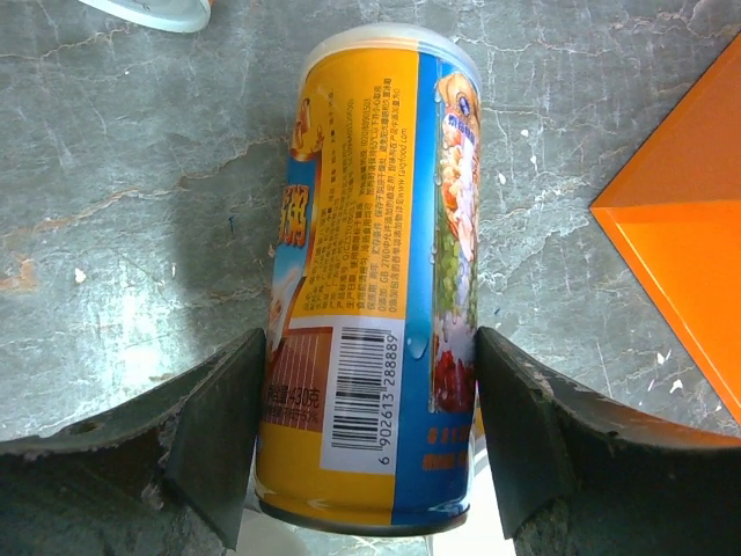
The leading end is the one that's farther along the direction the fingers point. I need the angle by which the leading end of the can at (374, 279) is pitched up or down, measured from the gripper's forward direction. up by 27 degrees
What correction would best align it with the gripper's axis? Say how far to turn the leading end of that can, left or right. turn it left by 3 degrees
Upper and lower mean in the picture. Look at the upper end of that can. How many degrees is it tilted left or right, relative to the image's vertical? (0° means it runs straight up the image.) right by 3 degrees
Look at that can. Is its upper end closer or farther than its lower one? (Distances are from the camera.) farther
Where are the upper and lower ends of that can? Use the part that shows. (386, 24) and (361, 535)
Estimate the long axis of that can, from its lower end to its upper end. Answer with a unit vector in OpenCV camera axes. x=0.05, y=-0.98, z=0.21
